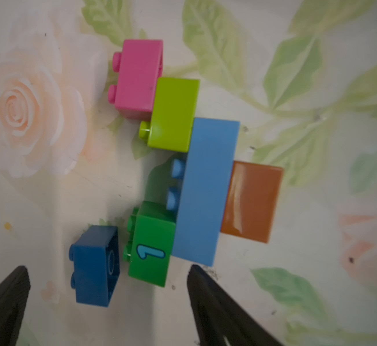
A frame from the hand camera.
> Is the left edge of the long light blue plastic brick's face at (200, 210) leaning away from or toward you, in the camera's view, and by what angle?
toward me by 8 degrees
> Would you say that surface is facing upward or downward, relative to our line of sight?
downward
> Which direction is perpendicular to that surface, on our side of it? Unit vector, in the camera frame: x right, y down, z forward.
[0.09, 0.11, -0.99]
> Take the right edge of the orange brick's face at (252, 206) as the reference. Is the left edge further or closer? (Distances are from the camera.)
closer
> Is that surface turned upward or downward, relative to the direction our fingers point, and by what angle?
upward by 25 degrees
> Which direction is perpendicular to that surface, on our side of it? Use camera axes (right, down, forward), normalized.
[0.12, 0.05, -0.99]
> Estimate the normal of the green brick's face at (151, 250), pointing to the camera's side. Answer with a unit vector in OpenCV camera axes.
[0.03, 0.11, -0.99]
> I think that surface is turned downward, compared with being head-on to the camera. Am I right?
yes
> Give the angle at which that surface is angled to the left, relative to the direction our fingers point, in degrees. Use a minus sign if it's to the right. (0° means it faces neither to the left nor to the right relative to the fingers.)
22
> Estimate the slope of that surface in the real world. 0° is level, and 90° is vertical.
5 degrees
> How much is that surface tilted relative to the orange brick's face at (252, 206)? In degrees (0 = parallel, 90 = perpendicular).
6 degrees
